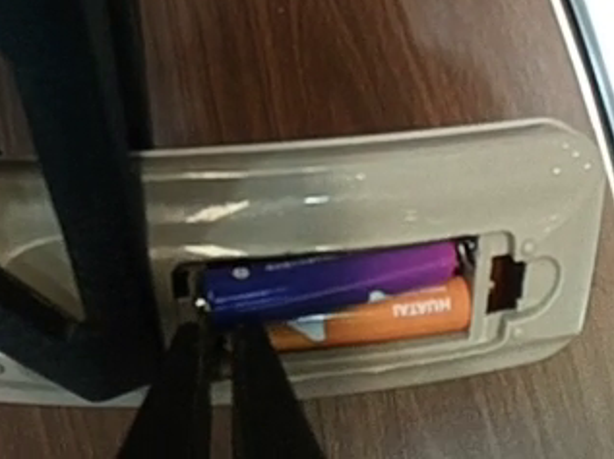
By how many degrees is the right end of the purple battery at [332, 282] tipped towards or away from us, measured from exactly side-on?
away from us by 10°

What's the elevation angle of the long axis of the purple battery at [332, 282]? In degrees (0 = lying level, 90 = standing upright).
26°

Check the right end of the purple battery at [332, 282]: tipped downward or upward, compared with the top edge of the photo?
upward

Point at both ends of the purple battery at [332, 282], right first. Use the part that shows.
[459, 260] and [205, 298]

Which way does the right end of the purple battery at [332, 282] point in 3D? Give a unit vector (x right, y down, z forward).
(0.98, -0.13, 0.14)

